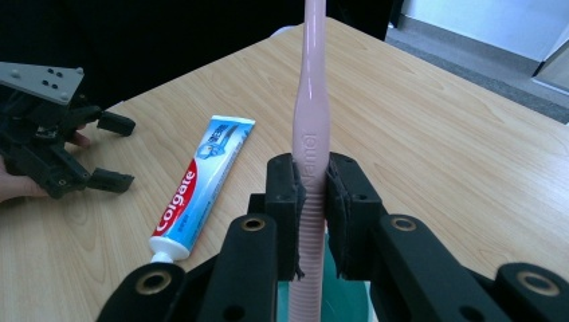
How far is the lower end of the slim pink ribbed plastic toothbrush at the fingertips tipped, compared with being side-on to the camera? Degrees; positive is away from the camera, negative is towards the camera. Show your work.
Ends: lower (311, 321); upper (313, 0)
Axis, upper to lower (right, down, forward): x=0.00, y=1.00, z=0.09
Result: 7

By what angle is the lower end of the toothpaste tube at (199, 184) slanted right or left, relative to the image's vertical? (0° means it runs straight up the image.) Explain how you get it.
Ends: lower (161, 264); upper (234, 110)
Result: left by 25 deg

